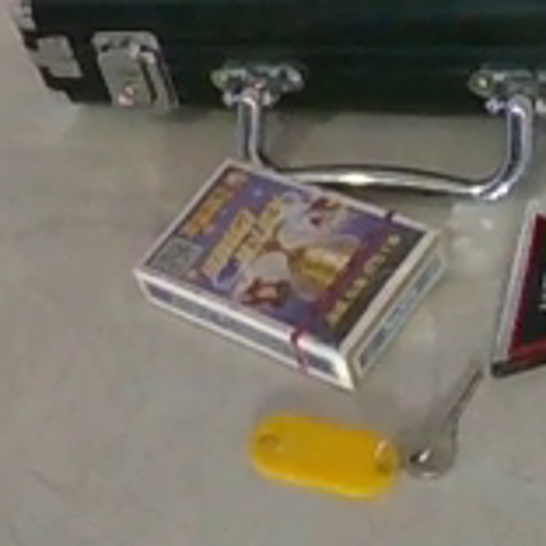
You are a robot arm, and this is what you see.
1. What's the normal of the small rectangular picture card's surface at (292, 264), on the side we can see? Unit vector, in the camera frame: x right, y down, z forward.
x=-0.22, y=-0.62, z=-0.76
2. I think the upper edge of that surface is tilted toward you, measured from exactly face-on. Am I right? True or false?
False.
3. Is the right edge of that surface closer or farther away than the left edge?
Closer.
